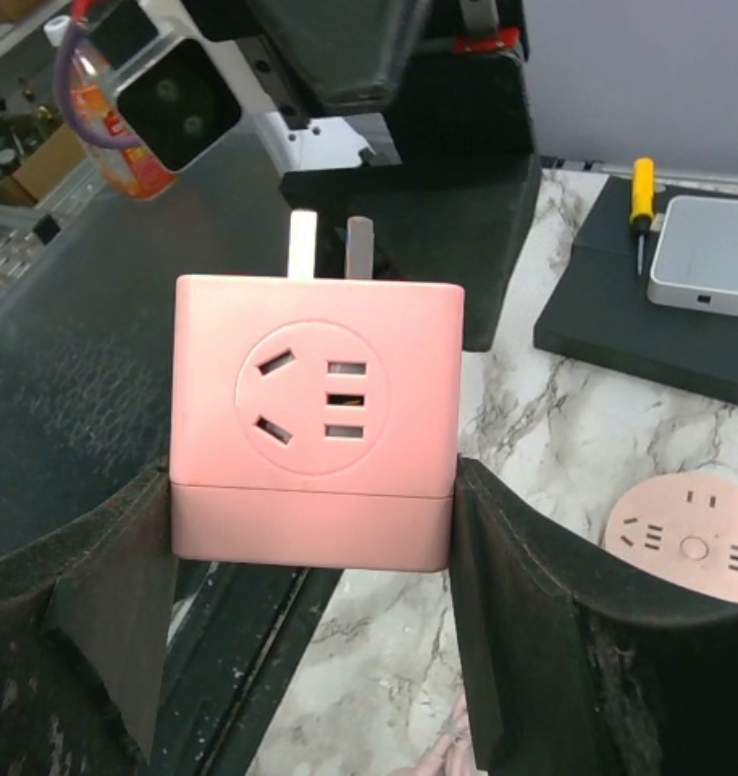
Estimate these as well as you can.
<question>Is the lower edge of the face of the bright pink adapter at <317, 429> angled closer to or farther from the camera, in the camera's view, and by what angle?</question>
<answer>farther by 6 deg</answer>
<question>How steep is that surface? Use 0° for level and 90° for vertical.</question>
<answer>41 deg</answer>
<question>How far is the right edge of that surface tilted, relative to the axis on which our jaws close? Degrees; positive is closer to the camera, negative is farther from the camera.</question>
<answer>0</answer>
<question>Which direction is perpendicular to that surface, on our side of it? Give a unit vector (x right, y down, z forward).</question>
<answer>[0.01, 0.05, -1.00]</answer>
